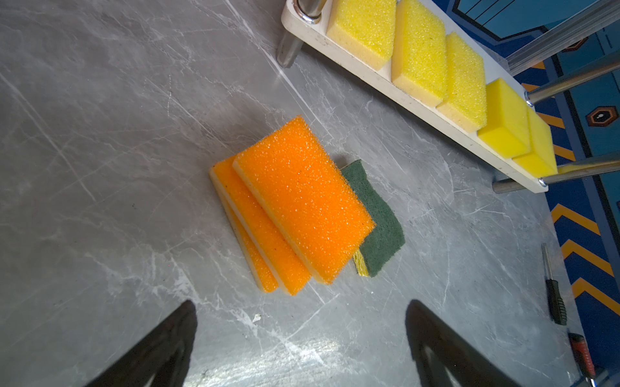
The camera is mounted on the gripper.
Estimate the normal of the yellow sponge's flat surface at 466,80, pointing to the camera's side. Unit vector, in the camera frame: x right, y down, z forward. [0.44, -0.19, -0.88]
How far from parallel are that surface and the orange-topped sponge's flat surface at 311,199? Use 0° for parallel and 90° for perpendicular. 1 deg
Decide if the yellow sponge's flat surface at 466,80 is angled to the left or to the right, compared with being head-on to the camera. to the right
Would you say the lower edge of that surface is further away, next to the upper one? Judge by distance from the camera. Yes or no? no
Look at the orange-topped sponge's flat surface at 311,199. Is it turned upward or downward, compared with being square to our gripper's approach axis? upward
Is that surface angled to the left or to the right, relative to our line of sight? to the right
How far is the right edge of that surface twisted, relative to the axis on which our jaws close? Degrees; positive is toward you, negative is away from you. -23
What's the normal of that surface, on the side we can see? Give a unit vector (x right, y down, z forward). [0.42, -0.20, -0.88]
